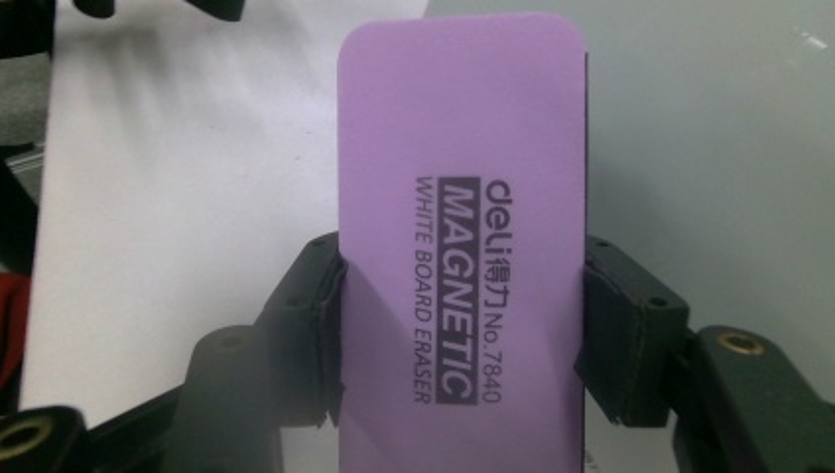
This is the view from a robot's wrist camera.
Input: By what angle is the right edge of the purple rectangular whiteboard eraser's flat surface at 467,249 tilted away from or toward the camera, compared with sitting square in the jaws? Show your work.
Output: Normal (right, down, forward): [-0.12, 0.03, -0.99]
Line between the fingertips: [1.00, 0.01, 0.01]
Result: 7 degrees toward the camera
